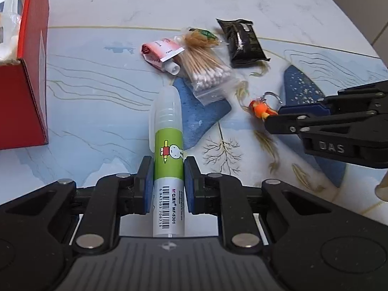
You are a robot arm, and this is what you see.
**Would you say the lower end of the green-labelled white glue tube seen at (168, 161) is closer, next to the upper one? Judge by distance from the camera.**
yes

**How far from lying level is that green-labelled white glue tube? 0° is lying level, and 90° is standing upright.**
6°

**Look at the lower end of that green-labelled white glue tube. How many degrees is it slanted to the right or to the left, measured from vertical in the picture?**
0°

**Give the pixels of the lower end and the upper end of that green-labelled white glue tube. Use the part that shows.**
(167, 237) and (168, 85)

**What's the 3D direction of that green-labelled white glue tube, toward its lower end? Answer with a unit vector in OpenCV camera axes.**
x=0.06, y=0.83, z=-0.56

